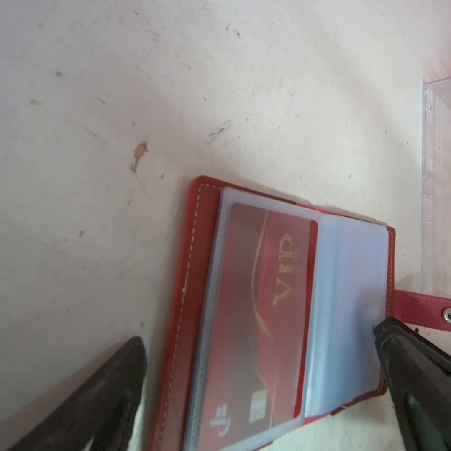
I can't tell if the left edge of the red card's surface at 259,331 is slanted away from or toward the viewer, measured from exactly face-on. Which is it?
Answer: toward the viewer
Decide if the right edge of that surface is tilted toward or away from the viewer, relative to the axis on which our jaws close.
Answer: away from the viewer
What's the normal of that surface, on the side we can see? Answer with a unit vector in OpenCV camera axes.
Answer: (0.48, 0.03, -0.87)
